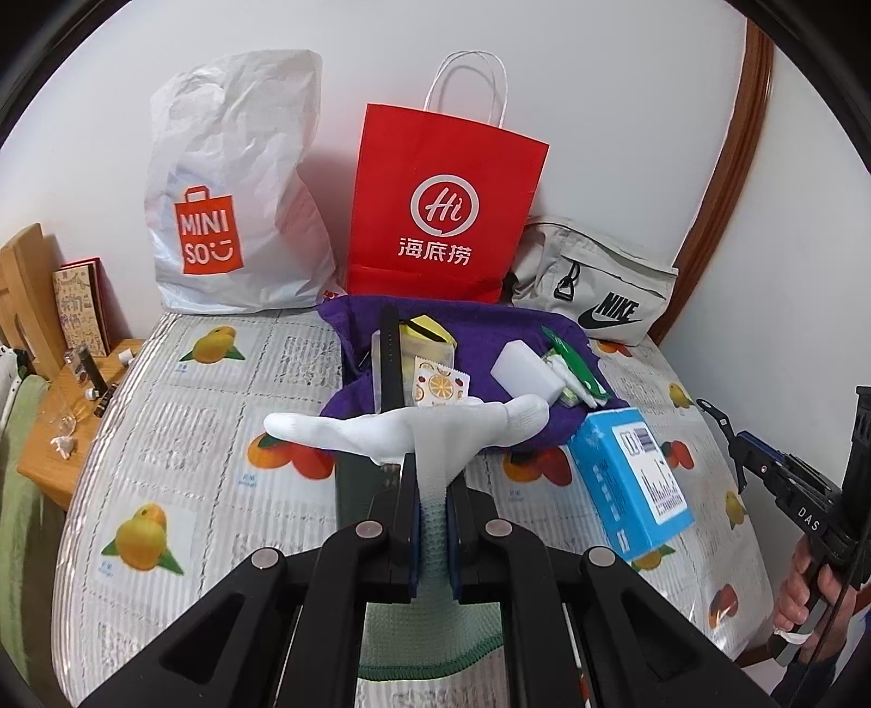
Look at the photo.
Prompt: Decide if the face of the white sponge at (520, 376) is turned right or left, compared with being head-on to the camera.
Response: Left

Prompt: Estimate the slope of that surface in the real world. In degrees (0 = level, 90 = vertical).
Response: 81°

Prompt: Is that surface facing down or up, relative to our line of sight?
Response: Down

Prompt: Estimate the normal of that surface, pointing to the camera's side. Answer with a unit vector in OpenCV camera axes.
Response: x=-0.74, y=0.13, z=-0.66

